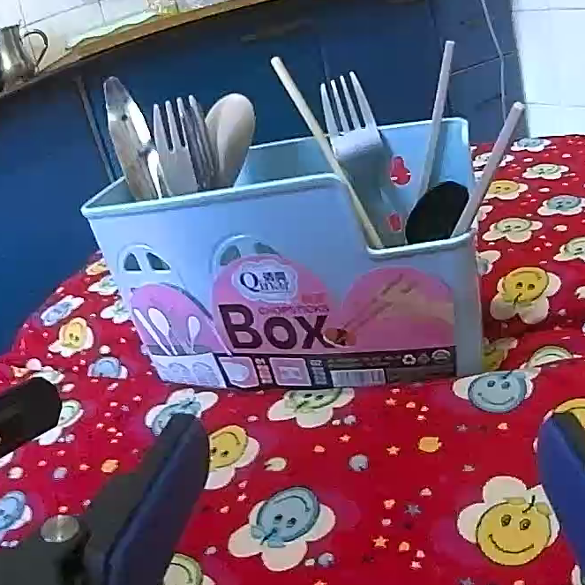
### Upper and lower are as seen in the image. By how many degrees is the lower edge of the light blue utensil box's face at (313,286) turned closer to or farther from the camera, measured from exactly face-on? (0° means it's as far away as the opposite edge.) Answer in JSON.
{"direction": "farther", "degrees": 33}

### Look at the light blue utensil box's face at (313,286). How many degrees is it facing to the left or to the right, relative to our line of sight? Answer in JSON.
{"direction": "left", "degrees": 14}

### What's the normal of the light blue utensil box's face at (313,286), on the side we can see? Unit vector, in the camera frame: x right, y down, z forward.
(-0.23, 0.55, -0.80)

